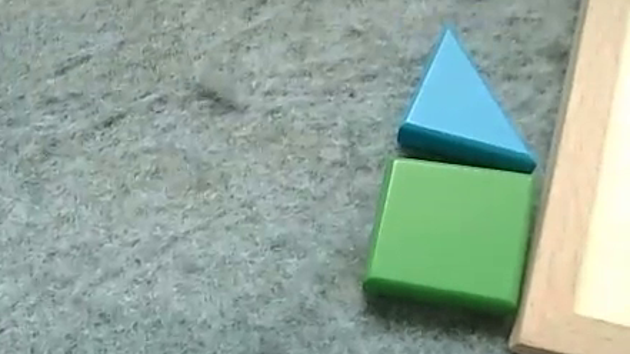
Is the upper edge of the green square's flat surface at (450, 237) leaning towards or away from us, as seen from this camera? Away.
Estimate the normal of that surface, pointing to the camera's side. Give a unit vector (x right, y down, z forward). [0.00, -0.48, -0.88]
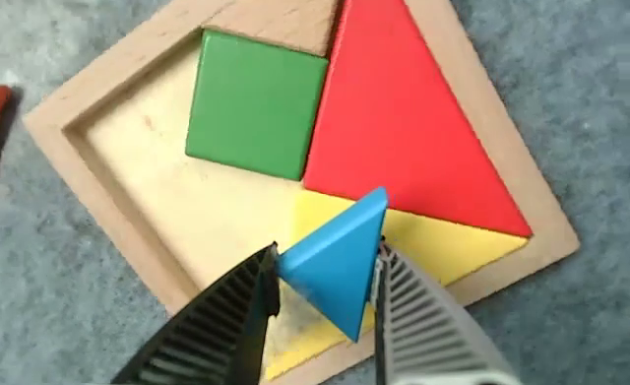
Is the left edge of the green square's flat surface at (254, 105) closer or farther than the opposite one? Farther.
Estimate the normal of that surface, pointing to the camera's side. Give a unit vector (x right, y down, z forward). [-0.10, 0.27, -0.96]
